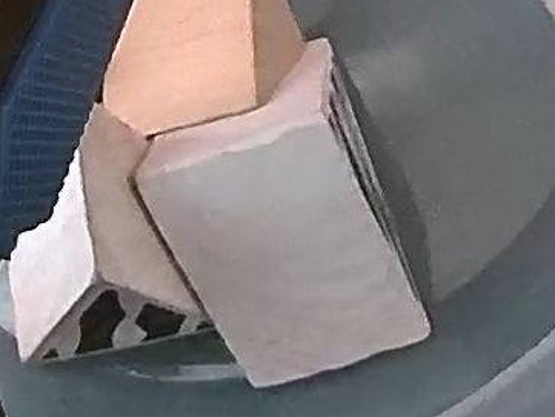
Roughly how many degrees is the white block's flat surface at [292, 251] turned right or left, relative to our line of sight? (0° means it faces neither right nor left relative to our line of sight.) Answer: left by 5 degrees
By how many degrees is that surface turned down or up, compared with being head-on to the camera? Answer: down by 28 degrees
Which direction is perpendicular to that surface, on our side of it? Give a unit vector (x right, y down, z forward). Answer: x=-0.09, y=0.42, z=-0.90
